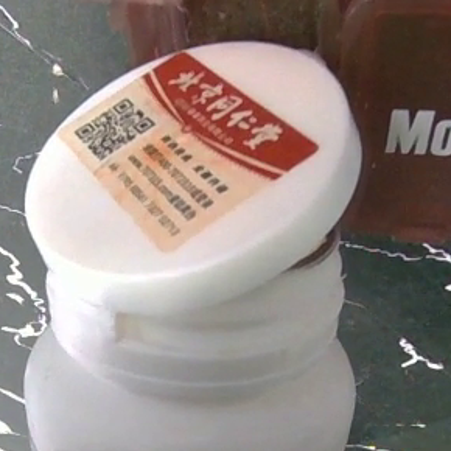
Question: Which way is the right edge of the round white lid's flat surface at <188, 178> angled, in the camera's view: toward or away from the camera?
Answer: toward the camera

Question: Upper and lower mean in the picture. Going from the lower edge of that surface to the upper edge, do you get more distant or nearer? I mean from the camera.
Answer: more distant

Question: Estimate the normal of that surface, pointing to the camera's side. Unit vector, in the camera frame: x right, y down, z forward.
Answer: x=-0.19, y=-0.64, z=-0.75

